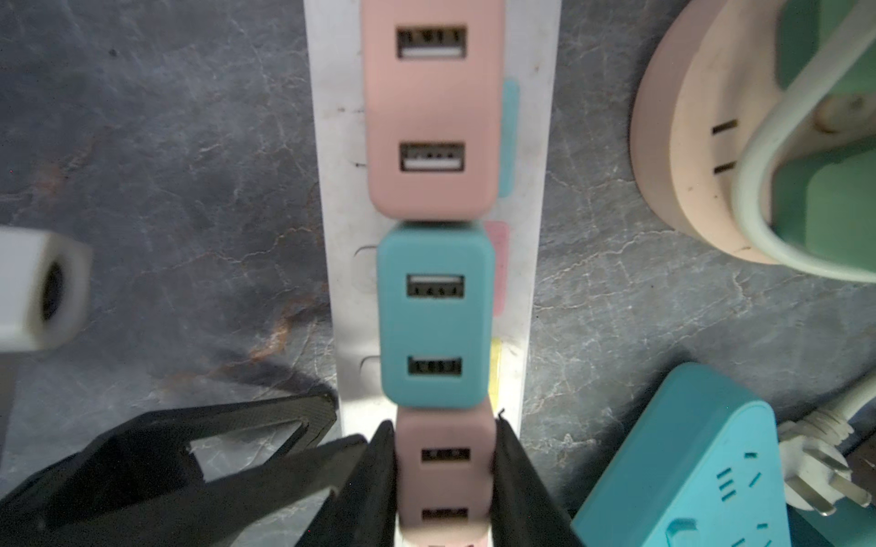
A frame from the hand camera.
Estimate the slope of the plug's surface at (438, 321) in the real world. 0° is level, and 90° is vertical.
2°.

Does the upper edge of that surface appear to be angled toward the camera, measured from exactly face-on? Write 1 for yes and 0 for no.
1

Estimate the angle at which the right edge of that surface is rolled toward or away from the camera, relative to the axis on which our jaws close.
Toward by 1°.

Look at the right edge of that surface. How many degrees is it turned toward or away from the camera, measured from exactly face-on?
Toward by 1°.

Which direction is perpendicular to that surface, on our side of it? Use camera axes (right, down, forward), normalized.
x=-0.02, y=0.27, z=-0.96

